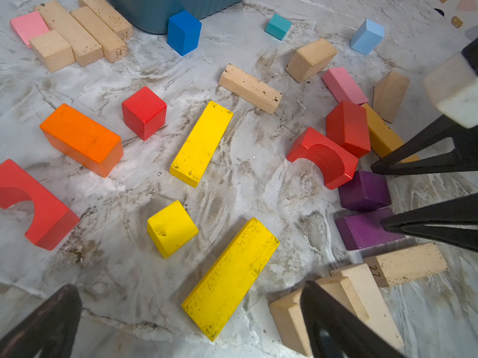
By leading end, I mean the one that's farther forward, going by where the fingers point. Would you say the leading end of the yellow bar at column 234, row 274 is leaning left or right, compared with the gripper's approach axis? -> Right
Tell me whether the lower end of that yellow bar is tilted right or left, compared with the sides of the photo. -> Left
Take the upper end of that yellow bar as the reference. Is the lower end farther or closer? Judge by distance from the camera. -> Closer
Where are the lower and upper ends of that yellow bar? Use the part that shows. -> column 195, row 324 and column 269, row 229
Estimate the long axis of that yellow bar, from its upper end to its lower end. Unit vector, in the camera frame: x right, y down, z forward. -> [-0.61, 0.58, -0.54]
